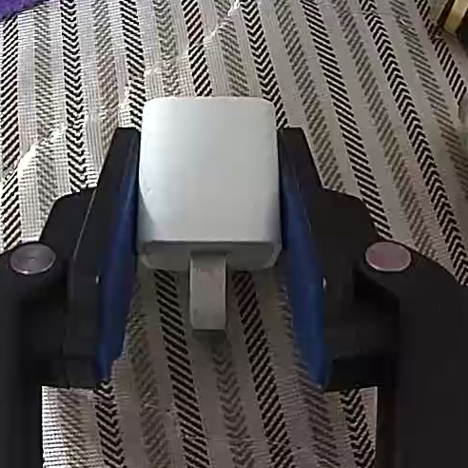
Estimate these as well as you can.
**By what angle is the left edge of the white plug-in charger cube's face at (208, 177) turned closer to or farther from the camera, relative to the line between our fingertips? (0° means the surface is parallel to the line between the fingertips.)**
0 degrees.

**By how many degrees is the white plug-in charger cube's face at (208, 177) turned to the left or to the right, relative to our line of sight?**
Right by 1 degree.

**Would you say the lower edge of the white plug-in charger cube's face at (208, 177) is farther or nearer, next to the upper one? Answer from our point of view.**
Nearer.

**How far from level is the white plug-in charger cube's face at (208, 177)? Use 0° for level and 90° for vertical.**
6 degrees.

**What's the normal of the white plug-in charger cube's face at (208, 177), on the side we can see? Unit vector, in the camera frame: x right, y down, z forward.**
[0.06, -0.13, -0.99]

